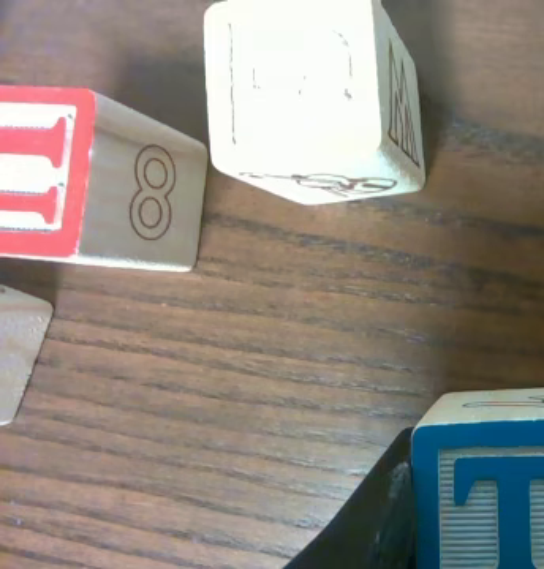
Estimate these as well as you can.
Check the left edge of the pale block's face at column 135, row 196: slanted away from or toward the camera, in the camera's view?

toward

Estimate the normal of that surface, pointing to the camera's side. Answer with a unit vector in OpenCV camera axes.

x=0.87, y=0.08, z=-0.49

